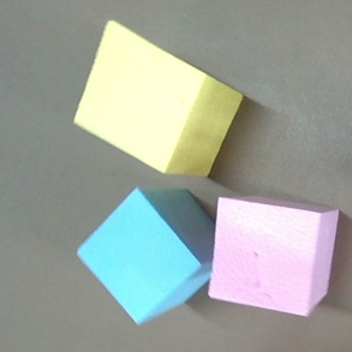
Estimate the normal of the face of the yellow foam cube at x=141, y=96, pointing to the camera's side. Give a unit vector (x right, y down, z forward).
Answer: (-0.45, 0.00, -0.89)
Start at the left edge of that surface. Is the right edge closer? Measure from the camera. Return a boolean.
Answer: True
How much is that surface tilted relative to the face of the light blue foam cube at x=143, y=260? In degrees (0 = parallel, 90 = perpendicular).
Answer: 2 degrees
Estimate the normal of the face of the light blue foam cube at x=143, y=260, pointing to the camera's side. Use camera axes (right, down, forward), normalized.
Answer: (-0.46, -0.02, -0.89)
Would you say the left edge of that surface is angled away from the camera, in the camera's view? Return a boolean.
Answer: True
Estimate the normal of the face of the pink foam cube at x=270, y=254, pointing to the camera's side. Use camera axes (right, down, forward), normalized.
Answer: (-0.48, -0.04, -0.88)
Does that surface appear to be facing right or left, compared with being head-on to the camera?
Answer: Left
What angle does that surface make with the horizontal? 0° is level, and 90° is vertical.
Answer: 2 degrees
